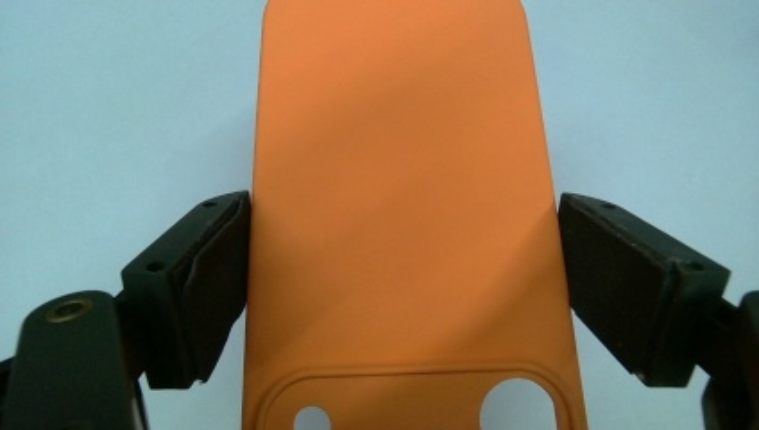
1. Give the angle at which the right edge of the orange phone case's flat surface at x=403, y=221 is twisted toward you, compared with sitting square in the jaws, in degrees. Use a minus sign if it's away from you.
-1
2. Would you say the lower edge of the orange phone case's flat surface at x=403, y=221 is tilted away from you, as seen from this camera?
no
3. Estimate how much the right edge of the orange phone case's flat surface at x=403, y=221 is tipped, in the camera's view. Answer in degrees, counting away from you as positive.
4
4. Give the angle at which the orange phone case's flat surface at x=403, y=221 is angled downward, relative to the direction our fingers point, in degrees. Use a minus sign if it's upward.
-32
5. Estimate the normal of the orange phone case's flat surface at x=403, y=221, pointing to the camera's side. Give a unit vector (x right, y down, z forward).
[0.01, -0.25, -0.97]
